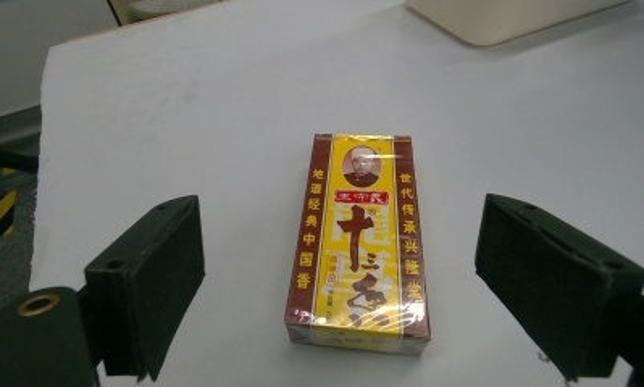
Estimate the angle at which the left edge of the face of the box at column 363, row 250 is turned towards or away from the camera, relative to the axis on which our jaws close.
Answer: away by 4°
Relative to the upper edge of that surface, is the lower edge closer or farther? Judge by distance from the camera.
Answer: closer
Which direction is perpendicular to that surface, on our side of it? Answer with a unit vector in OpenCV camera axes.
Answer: [-0.02, -0.64, -0.77]
